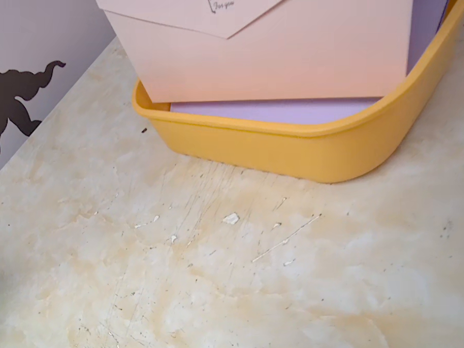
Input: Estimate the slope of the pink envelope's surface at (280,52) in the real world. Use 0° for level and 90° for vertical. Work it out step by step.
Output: Normal (right, down, forward): [-0.40, 0.72, -0.57]
Up: [-0.32, -0.66, -0.67]
Result: 88°
